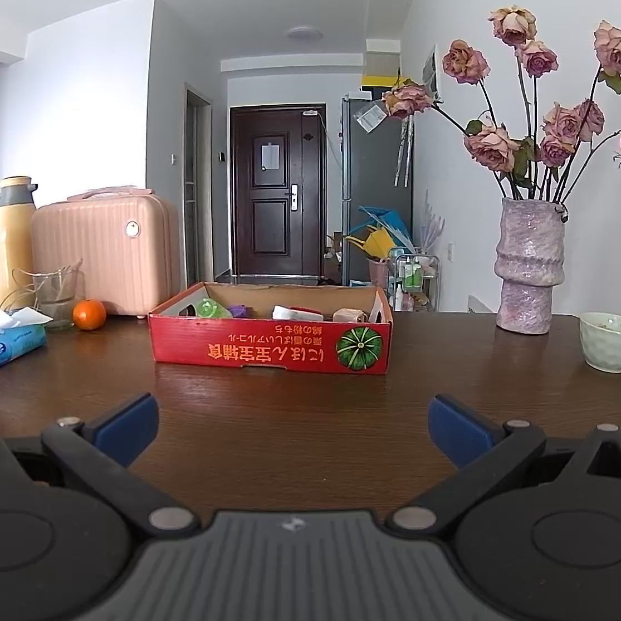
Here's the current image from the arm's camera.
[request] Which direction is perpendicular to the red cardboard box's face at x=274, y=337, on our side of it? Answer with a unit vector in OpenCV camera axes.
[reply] x=-0.09, y=0.32, z=-0.94
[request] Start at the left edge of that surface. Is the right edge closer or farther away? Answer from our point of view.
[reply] closer
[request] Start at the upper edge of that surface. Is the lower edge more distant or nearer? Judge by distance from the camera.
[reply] more distant
